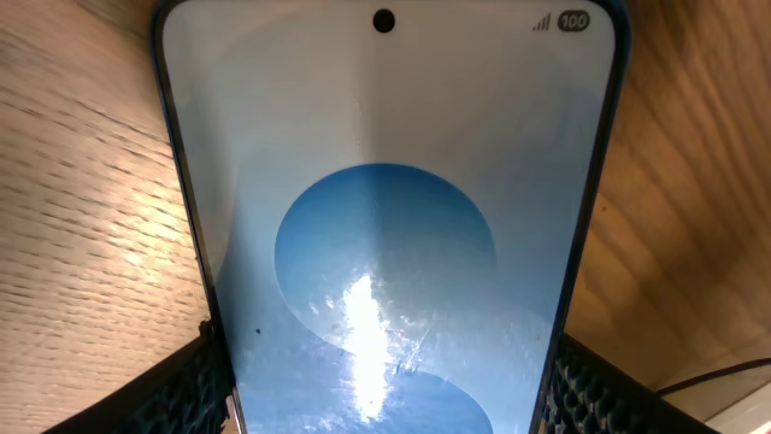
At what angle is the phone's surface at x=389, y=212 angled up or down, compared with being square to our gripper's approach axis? 5 deg up.
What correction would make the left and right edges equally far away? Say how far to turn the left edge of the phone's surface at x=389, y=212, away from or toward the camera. Turn it 1 deg toward the camera.
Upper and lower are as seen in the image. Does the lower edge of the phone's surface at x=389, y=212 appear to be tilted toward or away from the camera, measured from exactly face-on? Away.
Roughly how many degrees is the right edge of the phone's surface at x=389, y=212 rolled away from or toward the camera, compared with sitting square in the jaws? 1 deg toward.
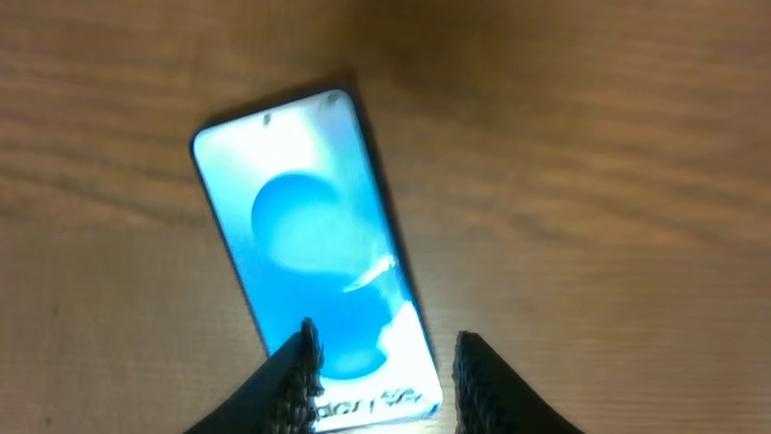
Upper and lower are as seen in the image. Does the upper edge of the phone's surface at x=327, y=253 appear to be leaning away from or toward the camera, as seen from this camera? Toward.
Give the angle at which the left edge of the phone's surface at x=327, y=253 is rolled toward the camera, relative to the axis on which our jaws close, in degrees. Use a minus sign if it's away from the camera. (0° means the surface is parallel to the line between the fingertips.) 1
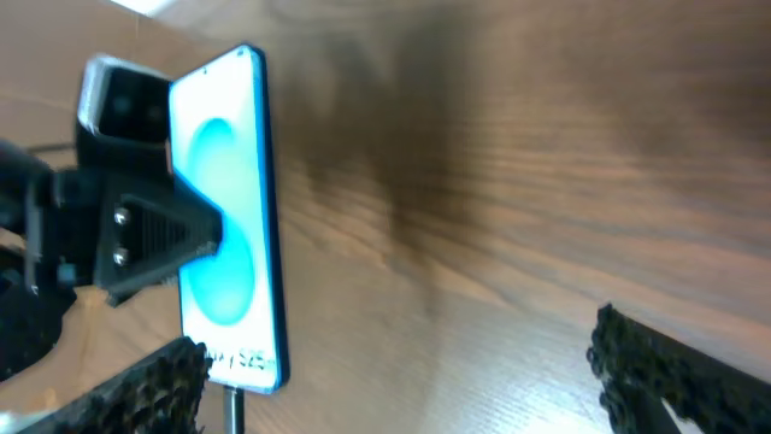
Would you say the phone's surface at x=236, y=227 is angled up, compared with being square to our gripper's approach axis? Yes.
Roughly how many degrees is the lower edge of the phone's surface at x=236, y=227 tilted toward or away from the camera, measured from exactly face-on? 2 deg away.
